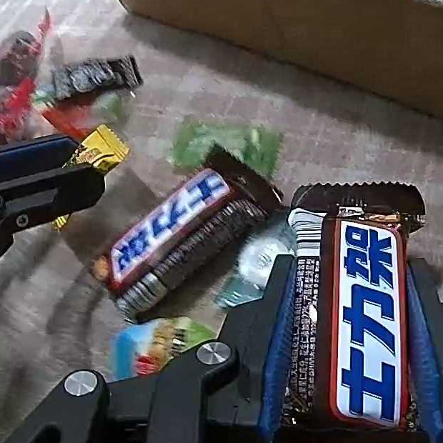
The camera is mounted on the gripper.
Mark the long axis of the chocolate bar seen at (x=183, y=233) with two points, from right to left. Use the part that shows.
(x=258, y=168) and (x=109, y=298)
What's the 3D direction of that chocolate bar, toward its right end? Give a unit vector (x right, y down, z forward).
[0.75, -0.65, 0.15]
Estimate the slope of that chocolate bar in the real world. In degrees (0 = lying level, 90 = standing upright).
6°.
